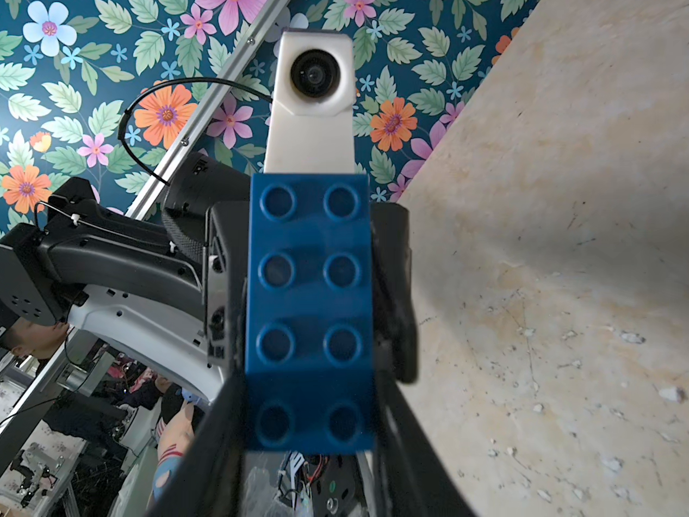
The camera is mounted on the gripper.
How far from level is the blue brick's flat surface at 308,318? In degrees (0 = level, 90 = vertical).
72°.
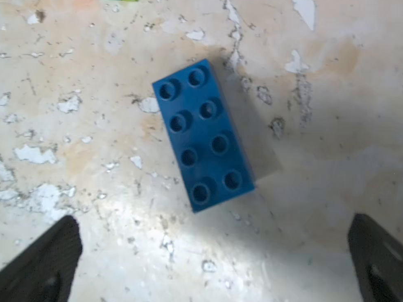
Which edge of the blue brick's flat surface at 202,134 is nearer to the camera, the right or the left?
The right edge.
